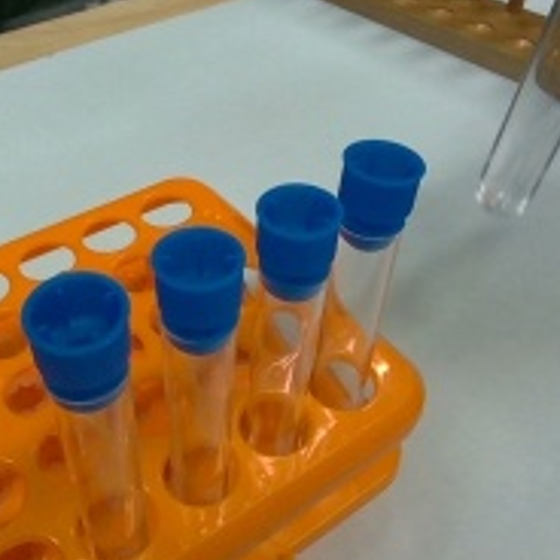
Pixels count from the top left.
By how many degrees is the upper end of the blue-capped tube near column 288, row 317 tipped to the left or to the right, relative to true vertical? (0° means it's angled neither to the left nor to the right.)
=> 1 degree right
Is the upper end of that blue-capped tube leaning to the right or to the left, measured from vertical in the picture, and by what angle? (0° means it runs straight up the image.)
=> 6 degrees right
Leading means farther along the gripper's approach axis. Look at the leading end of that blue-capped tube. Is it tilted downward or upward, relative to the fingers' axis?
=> down
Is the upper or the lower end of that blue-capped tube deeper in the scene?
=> lower
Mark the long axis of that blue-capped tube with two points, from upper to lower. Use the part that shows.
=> column 303, row 184 and column 273, row 455
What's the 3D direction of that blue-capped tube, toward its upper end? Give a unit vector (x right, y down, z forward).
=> (0.06, -0.67, -0.74)
